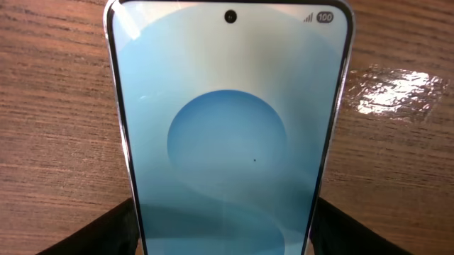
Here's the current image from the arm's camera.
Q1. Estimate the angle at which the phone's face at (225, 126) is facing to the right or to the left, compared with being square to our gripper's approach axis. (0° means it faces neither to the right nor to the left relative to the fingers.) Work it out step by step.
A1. Normal (right, down, forward): x=0.04, y=0.34, z=-0.94
Fingers: x=0.01, y=-0.44, z=0.90
Result: 3° right.

